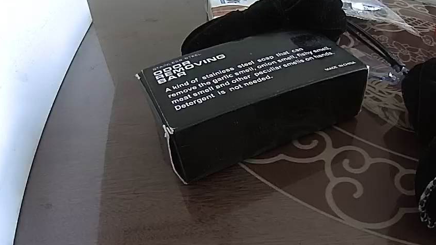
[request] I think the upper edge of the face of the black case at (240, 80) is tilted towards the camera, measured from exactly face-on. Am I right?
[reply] No
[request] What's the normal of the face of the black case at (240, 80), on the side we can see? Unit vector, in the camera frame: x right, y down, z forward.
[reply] x=-0.11, y=-0.74, z=-0.66
